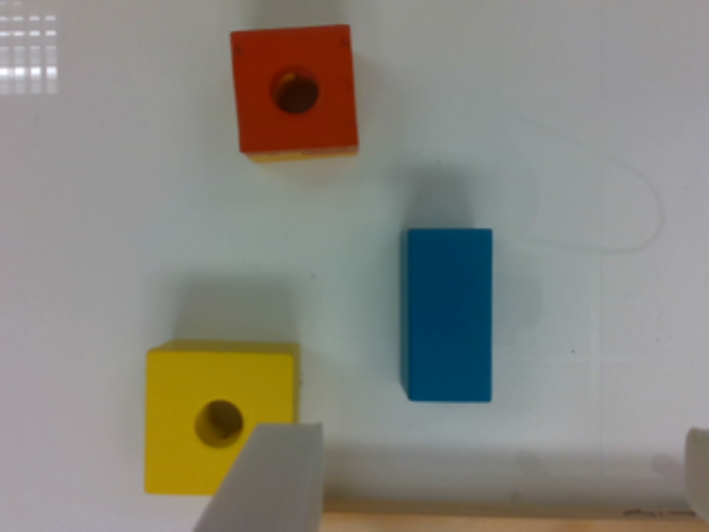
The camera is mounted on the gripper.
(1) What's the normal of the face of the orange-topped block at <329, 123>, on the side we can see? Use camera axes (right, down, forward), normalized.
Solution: [-0.01, 0.05, -1.00]
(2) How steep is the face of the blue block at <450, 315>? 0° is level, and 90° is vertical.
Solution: 1 deg.
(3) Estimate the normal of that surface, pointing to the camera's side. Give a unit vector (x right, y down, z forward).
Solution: [-0.02, 0.05, -1.00]
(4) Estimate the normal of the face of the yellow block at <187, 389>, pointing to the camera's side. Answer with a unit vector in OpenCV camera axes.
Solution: [-0.02, 0.03, -1.00]
